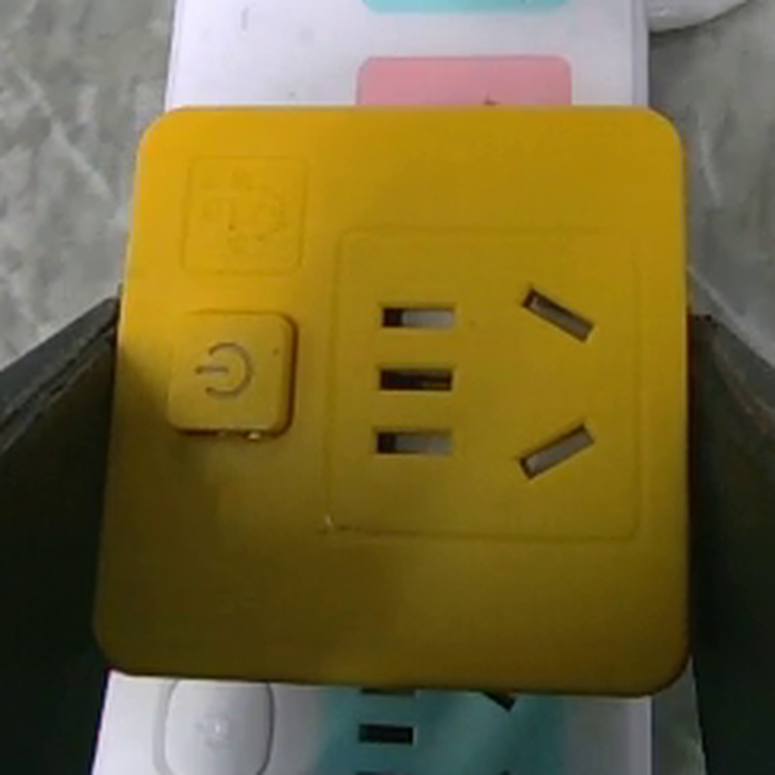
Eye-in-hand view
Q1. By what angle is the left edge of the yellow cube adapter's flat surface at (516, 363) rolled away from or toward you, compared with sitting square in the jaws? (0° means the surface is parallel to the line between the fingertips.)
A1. 3 degrees away

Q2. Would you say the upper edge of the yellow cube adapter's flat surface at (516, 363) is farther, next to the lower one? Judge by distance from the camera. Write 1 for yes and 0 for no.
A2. 1

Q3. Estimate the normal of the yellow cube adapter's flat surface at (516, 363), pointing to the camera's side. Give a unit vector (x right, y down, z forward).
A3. x=-0.12, y=-0.13, z=-0.98

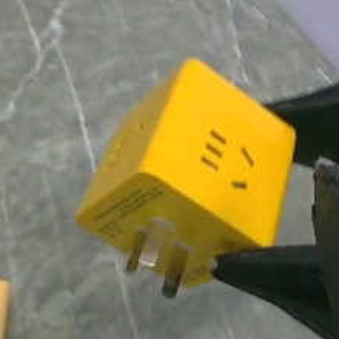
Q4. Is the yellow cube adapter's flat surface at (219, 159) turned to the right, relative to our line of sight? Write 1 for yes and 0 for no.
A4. 1

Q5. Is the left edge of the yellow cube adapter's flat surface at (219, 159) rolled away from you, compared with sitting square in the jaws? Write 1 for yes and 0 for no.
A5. 0

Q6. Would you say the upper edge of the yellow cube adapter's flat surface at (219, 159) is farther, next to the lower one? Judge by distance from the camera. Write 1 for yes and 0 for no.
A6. 1

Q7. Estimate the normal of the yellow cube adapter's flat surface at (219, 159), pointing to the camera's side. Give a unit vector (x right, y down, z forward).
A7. x=0.51, y=-0.39, z=-0.77

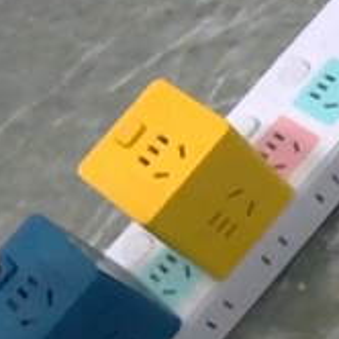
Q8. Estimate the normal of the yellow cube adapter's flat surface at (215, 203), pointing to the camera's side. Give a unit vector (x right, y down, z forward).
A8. x=0.48, y=0.40, z=-0.78

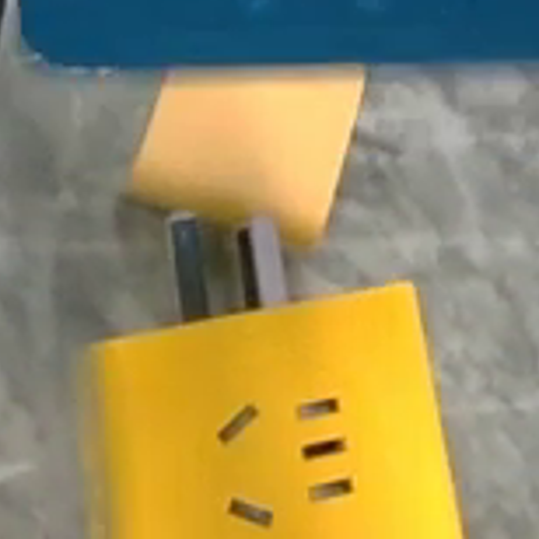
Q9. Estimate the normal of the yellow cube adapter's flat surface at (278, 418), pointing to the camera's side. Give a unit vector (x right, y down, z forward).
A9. x=0.21, y=-0.08, z=-0.97

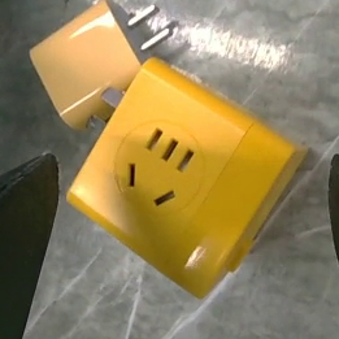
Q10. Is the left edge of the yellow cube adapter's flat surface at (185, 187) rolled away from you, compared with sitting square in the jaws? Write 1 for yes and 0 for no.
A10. 1

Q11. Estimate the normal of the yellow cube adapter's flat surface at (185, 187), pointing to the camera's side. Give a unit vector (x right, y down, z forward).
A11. x=-0.33, y=0.03, z=-0.95

